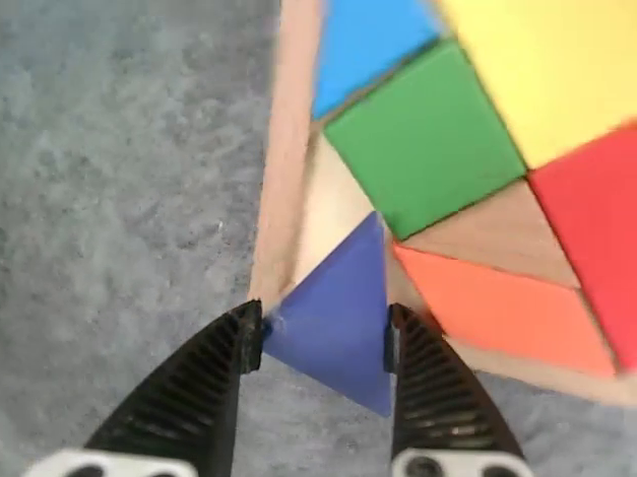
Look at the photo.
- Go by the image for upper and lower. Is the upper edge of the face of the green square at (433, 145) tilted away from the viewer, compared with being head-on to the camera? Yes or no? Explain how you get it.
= Normal (right, down, forward): (-0.09, 0.48, -0.87)
Result: no
